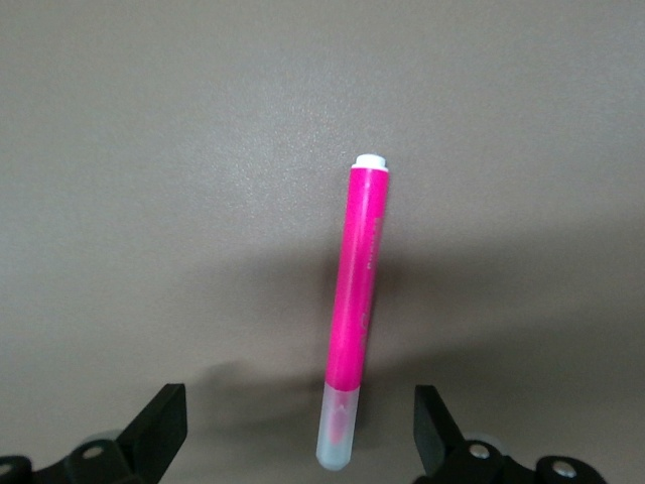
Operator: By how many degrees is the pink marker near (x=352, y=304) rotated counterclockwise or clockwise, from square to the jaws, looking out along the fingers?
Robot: clockwise by 7°
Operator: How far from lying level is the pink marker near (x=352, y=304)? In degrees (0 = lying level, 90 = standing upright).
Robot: 2°
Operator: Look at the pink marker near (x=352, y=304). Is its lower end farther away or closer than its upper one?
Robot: farther away
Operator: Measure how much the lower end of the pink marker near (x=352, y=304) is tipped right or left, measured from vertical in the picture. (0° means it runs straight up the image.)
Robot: left by 7°
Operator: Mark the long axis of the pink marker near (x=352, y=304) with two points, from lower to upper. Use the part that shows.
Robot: (x=332, y=469) and (x=370, y=154)
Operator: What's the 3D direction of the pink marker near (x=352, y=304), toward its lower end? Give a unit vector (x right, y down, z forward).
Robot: (-0.11, 0.99, 0.12)
